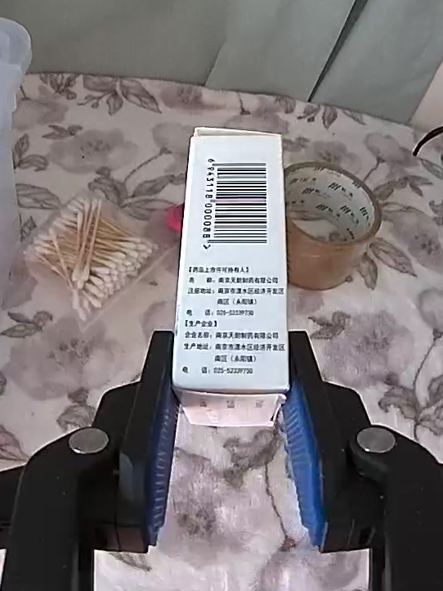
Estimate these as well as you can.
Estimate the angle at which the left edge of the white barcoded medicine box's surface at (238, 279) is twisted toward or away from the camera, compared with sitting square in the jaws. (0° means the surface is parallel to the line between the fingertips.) away by 8 degrees
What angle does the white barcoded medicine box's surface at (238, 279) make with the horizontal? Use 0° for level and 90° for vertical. 19 degrees
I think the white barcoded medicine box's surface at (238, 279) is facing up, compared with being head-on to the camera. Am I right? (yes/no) yes
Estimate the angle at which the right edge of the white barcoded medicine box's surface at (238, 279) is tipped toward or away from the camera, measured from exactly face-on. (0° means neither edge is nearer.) toward by 7 degrees
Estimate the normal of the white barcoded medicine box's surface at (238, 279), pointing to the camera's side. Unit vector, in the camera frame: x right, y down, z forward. (-0.14, -0.39, -0.91)
